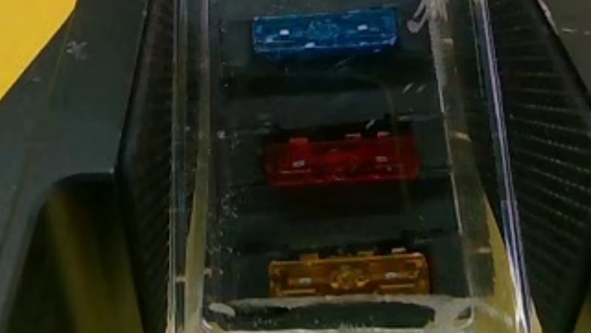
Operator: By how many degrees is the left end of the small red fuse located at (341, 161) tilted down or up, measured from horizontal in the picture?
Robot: Down by 4 degrees
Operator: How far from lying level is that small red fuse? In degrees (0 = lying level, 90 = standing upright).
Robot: 4 degrees
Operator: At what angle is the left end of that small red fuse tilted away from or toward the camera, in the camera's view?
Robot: Toward by 4 degrees
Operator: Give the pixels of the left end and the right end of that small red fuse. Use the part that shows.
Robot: (267, 167) and (417, 155)
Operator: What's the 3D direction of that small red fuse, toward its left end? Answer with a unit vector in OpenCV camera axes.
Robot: (-1.00, 0.08, -0.01)
